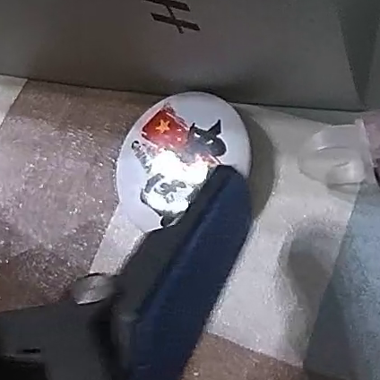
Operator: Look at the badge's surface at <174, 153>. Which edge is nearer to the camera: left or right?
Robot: the right edge
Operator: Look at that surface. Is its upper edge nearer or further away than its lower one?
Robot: further away
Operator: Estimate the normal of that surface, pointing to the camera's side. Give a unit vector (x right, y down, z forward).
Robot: x=-0.49, y=-0.31, z=-0.82
